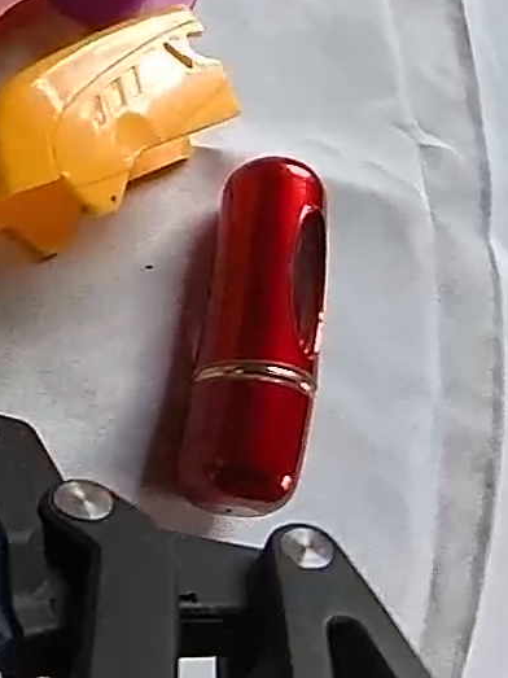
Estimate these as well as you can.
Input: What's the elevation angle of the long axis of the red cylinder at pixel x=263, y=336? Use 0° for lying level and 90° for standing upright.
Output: 2 degrees
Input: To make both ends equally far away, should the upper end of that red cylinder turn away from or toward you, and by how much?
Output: turn it toward me by 22 degrees
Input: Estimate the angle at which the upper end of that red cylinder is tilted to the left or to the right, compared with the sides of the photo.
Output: right by 7 degrees
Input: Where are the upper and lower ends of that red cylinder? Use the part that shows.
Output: x=275, y=157 and x=233, y=514
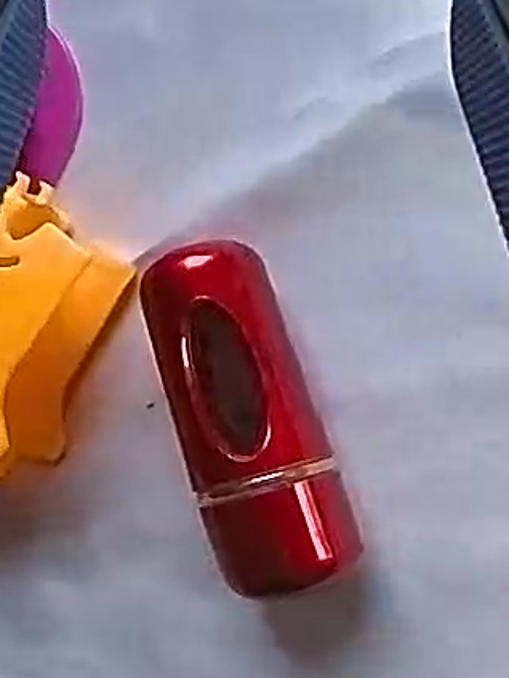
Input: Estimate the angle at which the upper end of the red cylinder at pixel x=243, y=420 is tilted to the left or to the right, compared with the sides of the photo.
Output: left by 15 degrees
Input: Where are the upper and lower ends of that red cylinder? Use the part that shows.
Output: x=197, y=242 and x=293, y=592
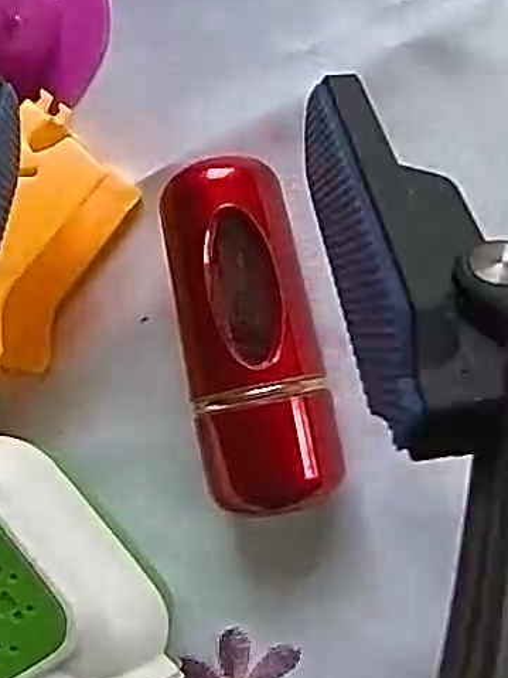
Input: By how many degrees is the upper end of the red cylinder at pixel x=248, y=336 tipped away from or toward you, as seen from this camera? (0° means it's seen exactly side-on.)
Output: away by 7 degrees
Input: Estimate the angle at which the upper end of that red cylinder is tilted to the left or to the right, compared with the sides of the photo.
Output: left by 10 degrees
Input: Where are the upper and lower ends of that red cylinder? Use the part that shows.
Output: x=216, y=157 and x=279, y=512
